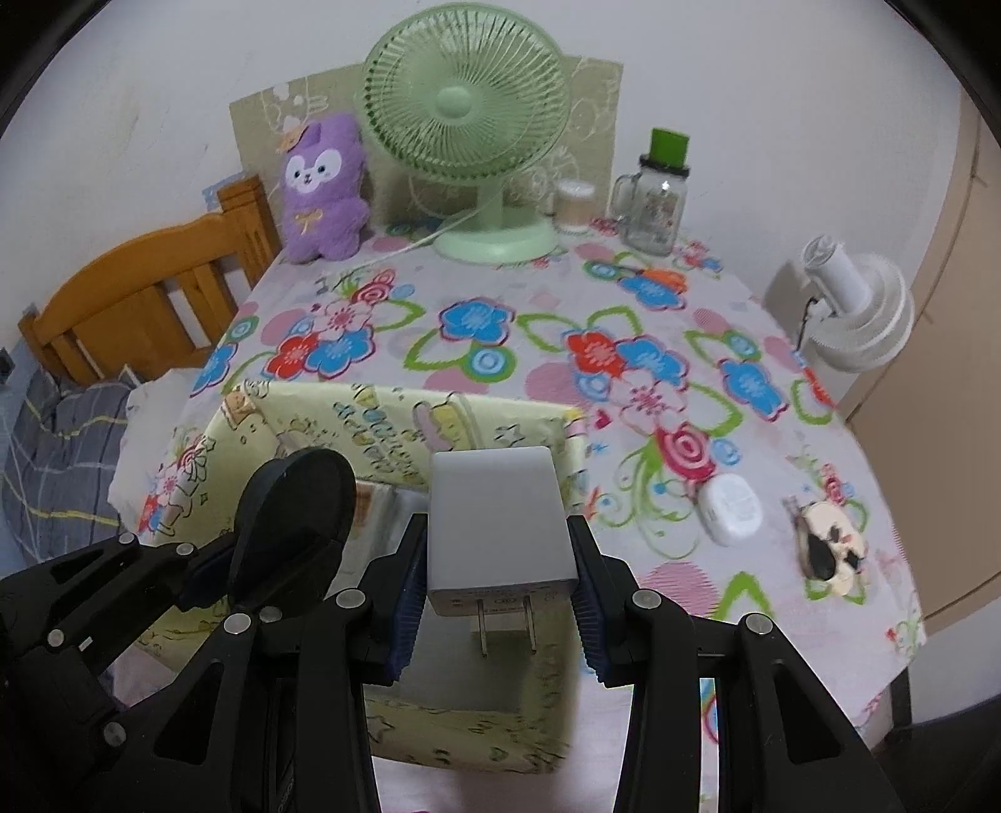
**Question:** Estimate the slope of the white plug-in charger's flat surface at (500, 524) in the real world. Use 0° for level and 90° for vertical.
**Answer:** 5°

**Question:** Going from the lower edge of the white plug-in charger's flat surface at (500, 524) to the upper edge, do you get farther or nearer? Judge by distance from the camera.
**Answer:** farther

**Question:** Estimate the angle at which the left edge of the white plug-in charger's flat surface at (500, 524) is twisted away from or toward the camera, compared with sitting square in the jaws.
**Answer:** away by 1°

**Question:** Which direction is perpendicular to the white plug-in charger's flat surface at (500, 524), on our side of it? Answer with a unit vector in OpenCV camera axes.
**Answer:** [-0.01, -0.72, -0.69]

